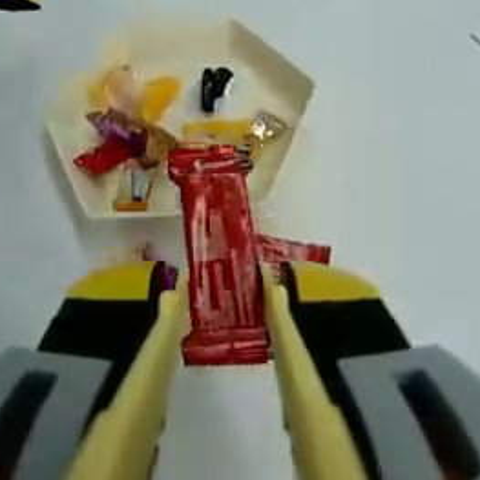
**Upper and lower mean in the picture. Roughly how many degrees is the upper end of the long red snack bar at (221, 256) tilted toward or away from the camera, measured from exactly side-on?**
24° away

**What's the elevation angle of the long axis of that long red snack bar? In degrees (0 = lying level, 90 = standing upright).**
1°

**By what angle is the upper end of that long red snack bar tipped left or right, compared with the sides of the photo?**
5° left

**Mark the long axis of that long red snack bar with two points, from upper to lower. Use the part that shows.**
(211, 143) and (231, 368)

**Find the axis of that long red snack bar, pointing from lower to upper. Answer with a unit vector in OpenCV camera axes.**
(-0.11, -0.91, 0.41)

